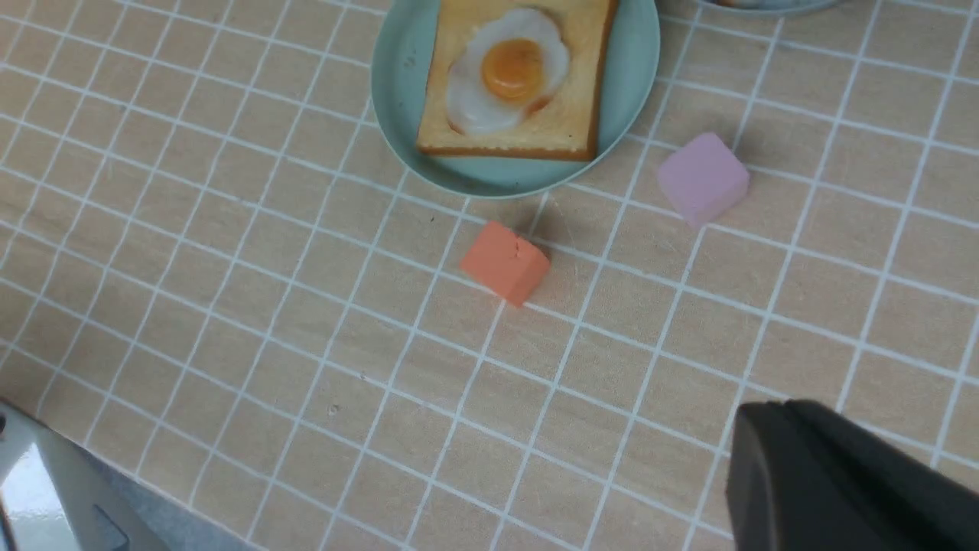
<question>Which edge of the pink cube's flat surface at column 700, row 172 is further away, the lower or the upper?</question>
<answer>The upper edge.</answer>
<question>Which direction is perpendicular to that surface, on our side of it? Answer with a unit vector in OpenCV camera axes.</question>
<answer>[-0.27, -0.23, -0.93]</answer>
